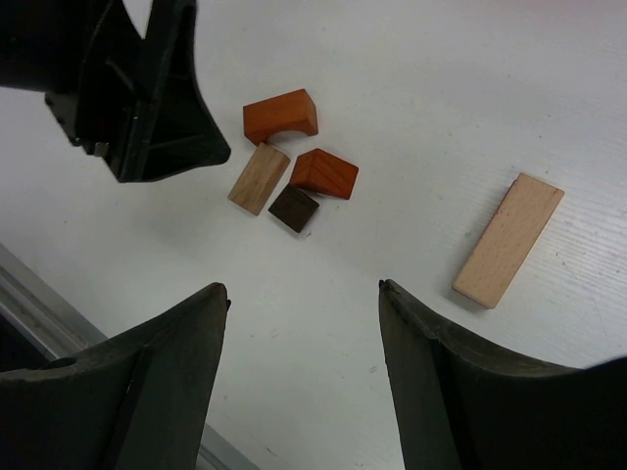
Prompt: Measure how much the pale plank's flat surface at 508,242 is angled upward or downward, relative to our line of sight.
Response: Upward by 10 deg.

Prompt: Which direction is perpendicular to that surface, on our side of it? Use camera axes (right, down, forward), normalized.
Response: (-0.33, -0.19, -0.92)

